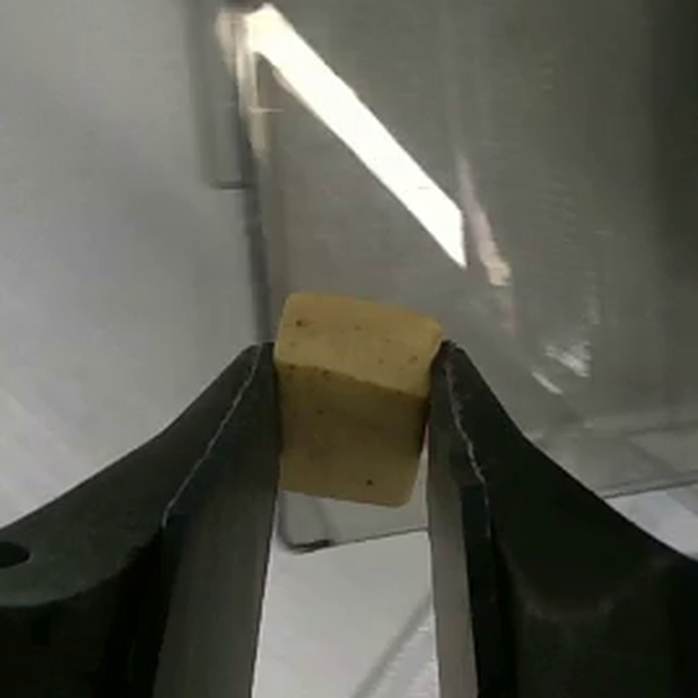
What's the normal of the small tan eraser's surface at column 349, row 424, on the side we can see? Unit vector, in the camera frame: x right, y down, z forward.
[-0.17, 0.68, -0.72]
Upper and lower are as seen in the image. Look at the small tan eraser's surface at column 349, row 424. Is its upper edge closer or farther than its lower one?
closer
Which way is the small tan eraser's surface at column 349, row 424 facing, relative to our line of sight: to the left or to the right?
left
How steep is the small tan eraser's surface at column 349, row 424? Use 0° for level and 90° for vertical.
37°
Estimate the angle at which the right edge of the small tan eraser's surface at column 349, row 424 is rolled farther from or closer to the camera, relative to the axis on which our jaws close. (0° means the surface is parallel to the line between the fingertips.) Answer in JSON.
{"direction": "closer", "degrees": 8}
